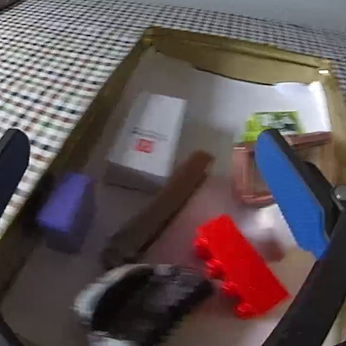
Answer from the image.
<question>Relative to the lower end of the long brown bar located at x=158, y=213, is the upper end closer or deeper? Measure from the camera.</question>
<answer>deeper</answer>
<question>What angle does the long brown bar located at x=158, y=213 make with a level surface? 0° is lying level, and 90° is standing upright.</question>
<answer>3°</answer>
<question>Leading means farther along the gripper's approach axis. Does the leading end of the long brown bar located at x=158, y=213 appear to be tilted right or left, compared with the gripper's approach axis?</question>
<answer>right</answer>
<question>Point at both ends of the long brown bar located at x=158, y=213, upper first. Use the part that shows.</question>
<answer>x=210, y=154 and x=103, y=268</answer>
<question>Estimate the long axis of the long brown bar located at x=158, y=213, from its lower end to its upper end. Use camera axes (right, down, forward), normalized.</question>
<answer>[0.55, -0.61, 0.57]</answer>
